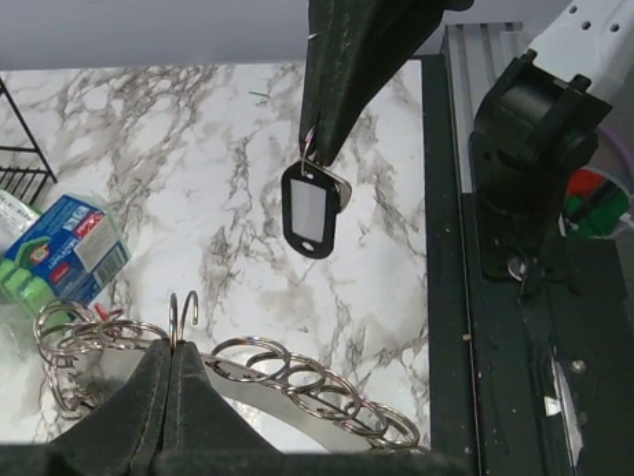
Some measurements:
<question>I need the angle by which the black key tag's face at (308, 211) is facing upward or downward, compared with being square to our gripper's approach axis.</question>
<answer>7 deg downward.</answer>
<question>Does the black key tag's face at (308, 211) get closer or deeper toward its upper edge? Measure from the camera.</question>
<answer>Closer.</answer>
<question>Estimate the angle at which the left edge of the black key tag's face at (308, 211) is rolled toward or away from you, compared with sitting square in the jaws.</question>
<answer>27 deg away from me.</answer>
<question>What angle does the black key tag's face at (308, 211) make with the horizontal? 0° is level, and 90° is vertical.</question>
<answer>87 deg.</answer>
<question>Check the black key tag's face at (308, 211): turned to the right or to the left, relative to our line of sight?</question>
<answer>To the left.</answer>
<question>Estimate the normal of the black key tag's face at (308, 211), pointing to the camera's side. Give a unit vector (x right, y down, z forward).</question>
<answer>x=-0.34, y=0.70, z=-0.63</answer>
